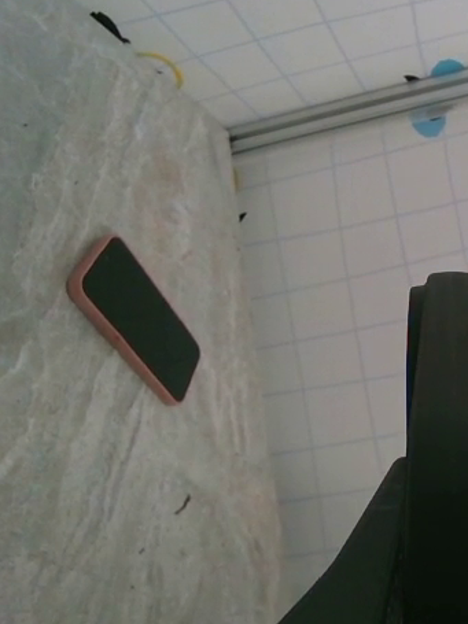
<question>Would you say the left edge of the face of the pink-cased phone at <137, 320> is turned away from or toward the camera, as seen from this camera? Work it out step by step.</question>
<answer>Normal (right, down, forward): [0.87, -0.18, -0.46]
Result: toward</answer>
